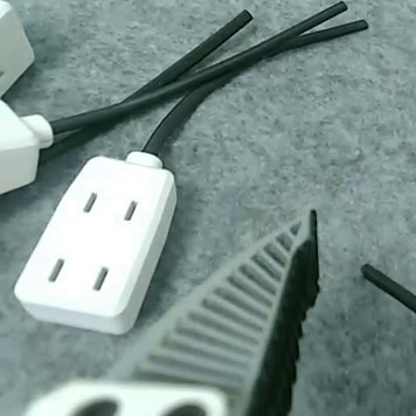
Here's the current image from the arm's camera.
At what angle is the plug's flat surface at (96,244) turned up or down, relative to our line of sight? 22° up.
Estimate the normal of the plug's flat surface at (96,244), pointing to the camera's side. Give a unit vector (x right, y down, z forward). x=-0.02, y=-0.41, z=-0.91
